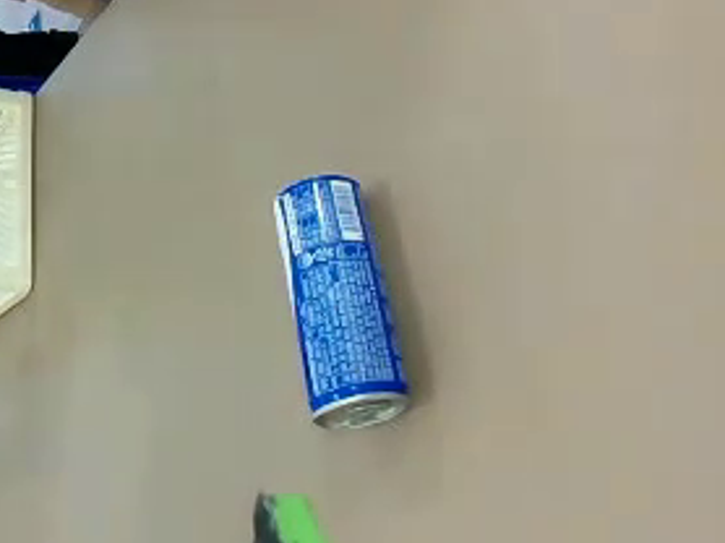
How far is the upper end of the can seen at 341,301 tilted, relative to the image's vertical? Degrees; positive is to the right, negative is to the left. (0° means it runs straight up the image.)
-13

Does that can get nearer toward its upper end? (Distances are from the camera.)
no

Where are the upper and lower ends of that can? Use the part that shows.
310,178 and 367,425

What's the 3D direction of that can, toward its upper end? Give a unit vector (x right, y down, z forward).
[-0.23, -0.89, 0.39]

